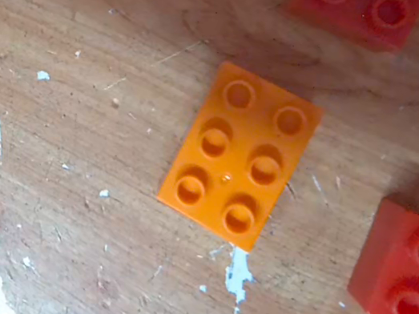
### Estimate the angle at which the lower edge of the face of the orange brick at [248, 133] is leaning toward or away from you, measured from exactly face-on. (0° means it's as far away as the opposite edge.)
3° away.

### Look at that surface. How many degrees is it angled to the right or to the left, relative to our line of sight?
4° right.

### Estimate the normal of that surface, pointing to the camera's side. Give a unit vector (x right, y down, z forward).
x=0.01, y=0.09, z=-1.00

